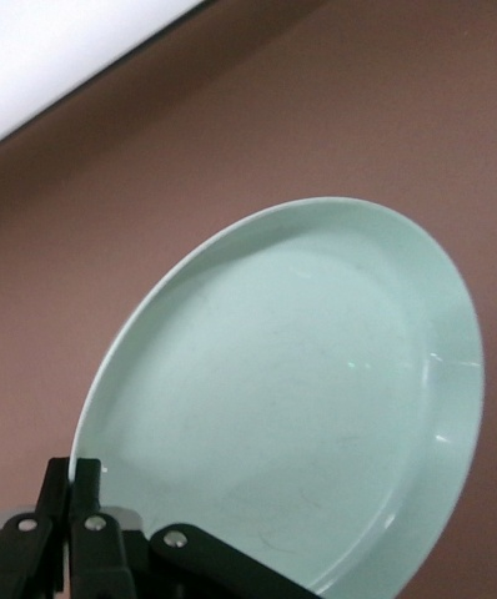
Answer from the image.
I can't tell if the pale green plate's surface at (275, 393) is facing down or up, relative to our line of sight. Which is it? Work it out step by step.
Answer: Normal (right, down, forward): [0.52, 0.16, -0.84]
Result: down
